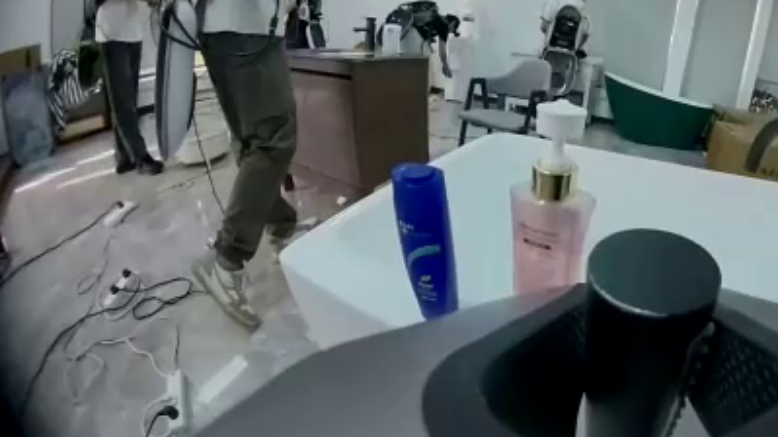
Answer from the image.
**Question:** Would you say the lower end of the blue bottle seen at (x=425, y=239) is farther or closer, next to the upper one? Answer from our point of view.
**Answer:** Farther.

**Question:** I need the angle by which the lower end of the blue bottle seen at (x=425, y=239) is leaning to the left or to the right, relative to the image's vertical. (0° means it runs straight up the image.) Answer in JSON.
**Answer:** {"direction": "right", "degrees": 10}

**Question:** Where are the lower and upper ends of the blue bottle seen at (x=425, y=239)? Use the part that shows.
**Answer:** (x=442, y=316) and (x=414, y=163)

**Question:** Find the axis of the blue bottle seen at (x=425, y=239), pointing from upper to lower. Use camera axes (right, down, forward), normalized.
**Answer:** (0.17, 0.86, 0.48)

